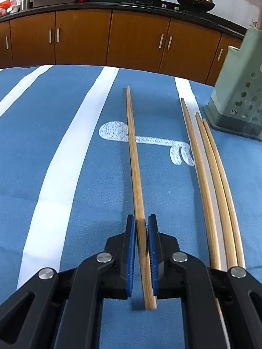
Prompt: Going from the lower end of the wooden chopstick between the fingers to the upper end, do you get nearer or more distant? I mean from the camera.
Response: More distant

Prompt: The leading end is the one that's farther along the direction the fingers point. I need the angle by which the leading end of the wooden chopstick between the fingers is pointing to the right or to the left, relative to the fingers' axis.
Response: 7° to the left

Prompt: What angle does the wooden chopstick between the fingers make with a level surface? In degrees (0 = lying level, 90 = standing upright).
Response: 0°

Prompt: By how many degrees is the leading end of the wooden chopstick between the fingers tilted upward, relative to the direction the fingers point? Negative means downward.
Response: 36

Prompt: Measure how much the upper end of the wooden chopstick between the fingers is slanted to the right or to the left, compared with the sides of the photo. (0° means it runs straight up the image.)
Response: 6° to the left

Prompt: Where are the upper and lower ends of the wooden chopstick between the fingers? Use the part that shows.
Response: column 127, row 86 and column 149, row 309

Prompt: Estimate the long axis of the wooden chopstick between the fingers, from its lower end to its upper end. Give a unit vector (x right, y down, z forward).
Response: (-0.06, -0.78, 0.62)

